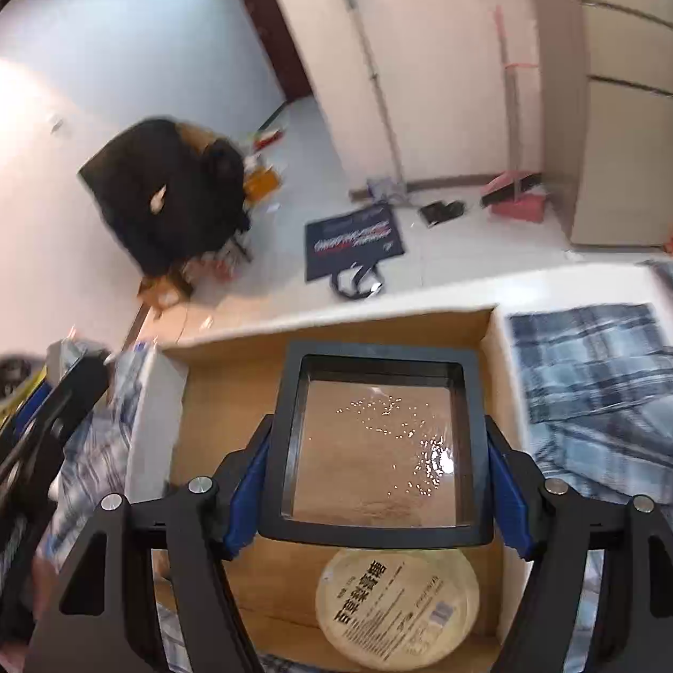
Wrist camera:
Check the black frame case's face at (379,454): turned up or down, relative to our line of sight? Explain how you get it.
Normal (right, down, forward): x=-0.12, y=-0.61, z=-0.79
Result: Up

